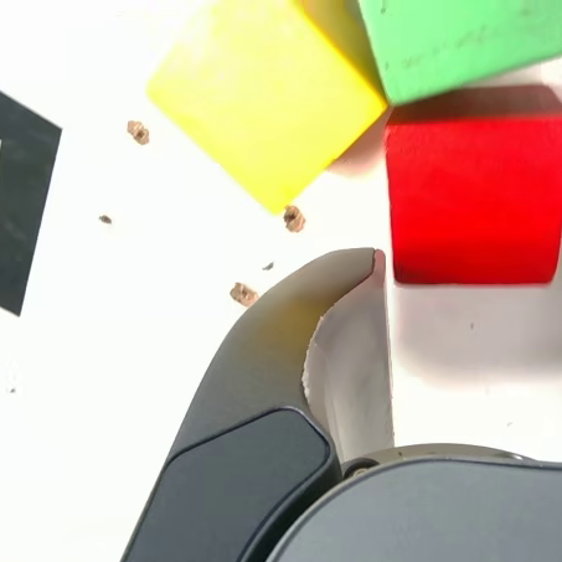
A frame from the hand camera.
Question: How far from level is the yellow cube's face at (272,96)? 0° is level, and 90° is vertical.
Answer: 1 degree.

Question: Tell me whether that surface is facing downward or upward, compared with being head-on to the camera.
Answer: Down.

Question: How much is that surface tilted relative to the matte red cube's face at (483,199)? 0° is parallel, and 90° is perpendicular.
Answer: 3 degrees.

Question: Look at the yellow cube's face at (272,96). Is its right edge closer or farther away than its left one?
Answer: Closer.

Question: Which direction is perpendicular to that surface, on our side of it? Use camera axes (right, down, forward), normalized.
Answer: (-0.30, 0.51, -0.81)

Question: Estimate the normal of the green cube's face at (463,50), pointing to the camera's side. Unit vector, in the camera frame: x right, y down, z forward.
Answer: (-0.33, 0.51, -0.80)

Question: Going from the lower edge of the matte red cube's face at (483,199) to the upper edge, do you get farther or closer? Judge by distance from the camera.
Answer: Closer.

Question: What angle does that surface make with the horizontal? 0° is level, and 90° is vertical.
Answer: 3 degrees.

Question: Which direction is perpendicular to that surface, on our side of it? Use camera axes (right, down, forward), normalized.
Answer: (-0.32, 0.47, -0.82)

